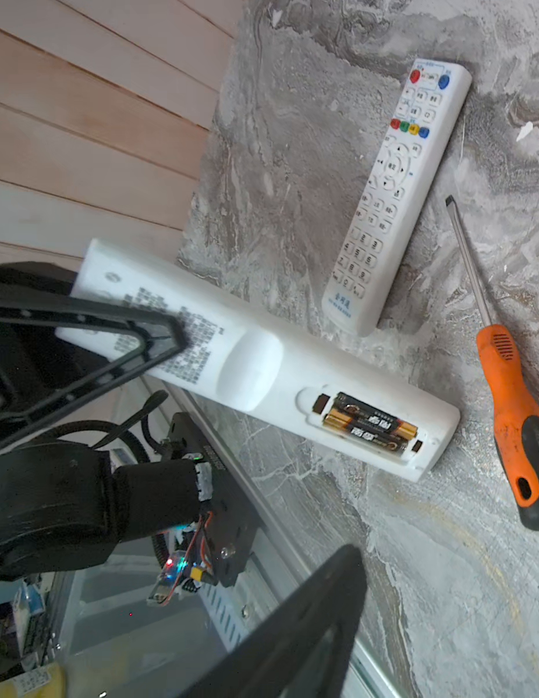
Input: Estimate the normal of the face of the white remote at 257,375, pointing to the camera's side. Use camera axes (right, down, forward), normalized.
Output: x=-0.31, y=0.28, z=-0.91
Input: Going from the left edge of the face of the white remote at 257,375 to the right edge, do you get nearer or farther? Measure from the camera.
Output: nearer
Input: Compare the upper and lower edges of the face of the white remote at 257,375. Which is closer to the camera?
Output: the upper edge
